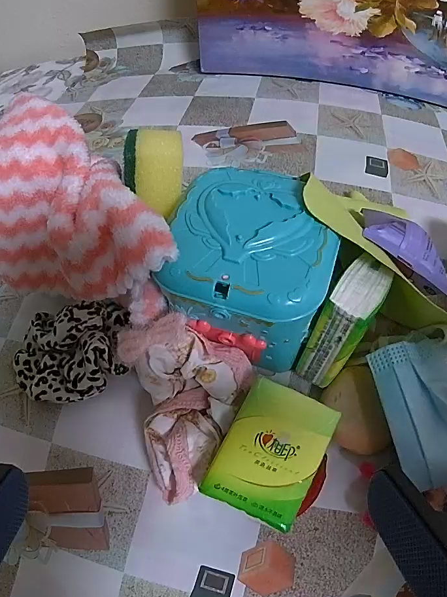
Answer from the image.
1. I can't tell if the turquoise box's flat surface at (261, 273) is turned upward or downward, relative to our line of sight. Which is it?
Up
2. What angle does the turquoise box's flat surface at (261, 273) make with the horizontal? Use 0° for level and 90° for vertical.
3 deg
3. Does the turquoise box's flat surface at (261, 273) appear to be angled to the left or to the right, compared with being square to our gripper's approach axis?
Left
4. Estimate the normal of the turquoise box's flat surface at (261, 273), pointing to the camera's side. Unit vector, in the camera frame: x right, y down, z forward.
[-0.08, -0.47, -0.88]
